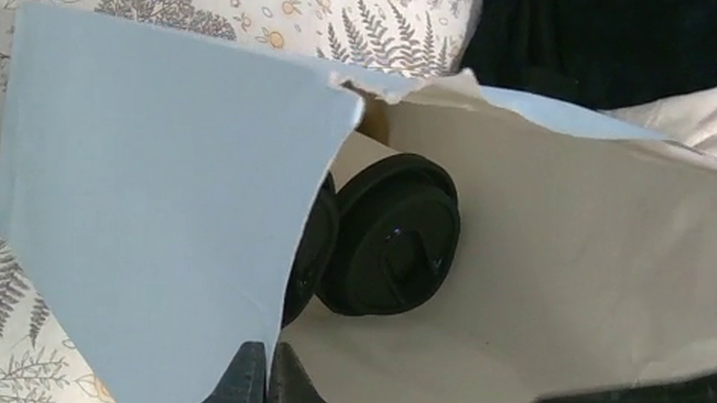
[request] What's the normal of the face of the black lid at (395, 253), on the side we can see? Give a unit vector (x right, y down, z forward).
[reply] [0.49, 0.37, -0.79]
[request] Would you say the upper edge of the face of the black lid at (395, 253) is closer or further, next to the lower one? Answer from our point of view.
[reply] Closer
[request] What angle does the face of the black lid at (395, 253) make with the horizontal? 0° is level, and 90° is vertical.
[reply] 25 deg
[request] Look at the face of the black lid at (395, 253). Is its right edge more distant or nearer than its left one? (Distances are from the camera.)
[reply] More distant
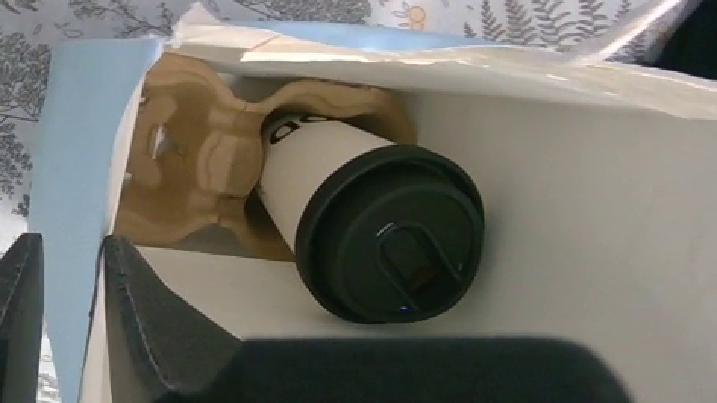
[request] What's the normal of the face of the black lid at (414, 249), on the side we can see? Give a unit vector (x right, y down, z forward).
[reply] [0.48, 0.35, -0.80]
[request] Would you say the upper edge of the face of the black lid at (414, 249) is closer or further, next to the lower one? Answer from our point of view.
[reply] Closer
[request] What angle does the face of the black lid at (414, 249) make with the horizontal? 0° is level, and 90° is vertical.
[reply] 11 deg
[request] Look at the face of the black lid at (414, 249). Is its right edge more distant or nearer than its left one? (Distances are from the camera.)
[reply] More distant
